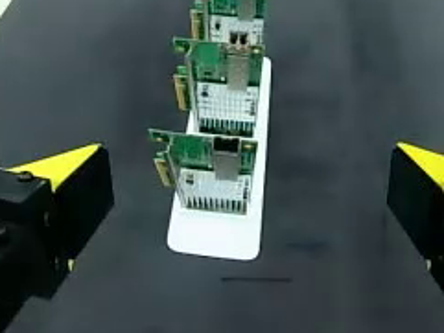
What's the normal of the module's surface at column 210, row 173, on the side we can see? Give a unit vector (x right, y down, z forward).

x=-0.09, y=0.90, z=-0.43

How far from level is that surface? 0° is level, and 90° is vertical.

88°.

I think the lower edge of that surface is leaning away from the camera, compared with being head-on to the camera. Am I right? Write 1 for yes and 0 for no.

1

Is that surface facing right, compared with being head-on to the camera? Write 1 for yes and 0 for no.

0

